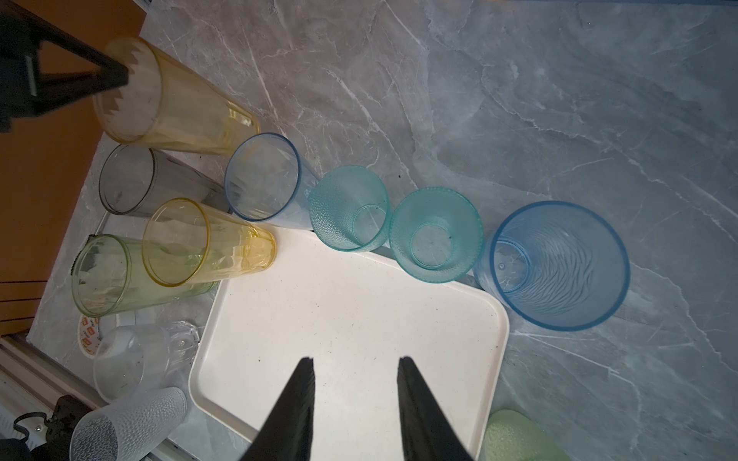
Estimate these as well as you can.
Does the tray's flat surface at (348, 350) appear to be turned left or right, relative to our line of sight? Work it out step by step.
Normal (right, down, forward): [-0.22, -0.13, -0.97]
Result: left

